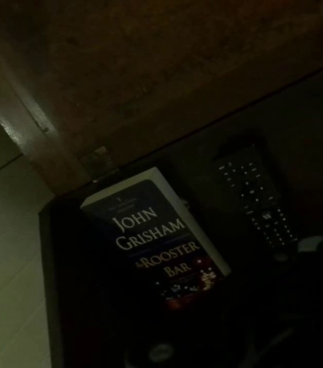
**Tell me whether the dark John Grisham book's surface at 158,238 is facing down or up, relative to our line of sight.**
down

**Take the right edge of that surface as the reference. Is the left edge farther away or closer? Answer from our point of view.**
farther away

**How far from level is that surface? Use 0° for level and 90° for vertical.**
4°

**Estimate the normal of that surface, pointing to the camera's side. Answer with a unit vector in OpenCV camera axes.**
[-0.30, 0.50, -0.81]

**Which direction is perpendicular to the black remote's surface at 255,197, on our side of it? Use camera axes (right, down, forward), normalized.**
[-0.31, 0.51, -0.80]

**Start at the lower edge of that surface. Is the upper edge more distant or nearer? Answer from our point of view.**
nearer

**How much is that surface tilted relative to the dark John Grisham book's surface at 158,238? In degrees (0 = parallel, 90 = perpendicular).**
1°

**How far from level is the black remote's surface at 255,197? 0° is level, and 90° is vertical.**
3°

